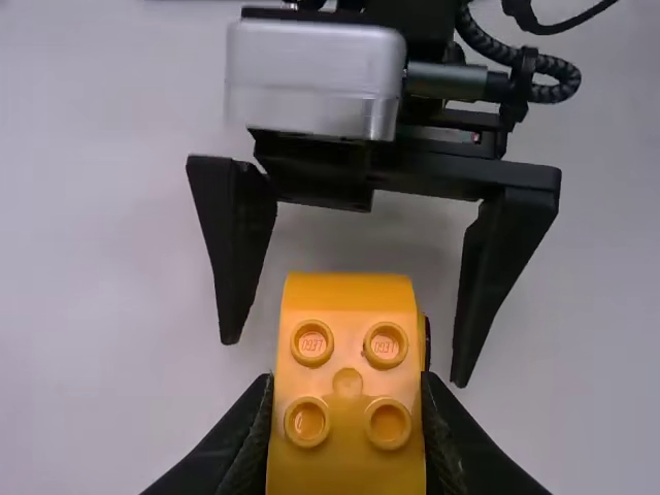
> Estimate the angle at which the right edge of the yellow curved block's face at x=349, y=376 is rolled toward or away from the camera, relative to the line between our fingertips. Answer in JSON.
{"direction": "toward", "degrees": 1}
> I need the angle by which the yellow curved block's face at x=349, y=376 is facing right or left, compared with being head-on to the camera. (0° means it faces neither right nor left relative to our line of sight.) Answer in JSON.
{"direction": "none", "degrees": 0}
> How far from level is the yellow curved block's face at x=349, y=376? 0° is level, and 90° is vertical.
8 deg.
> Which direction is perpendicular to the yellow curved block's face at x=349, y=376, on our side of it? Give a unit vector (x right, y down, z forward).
(-0.05, -0.43, -0.90)
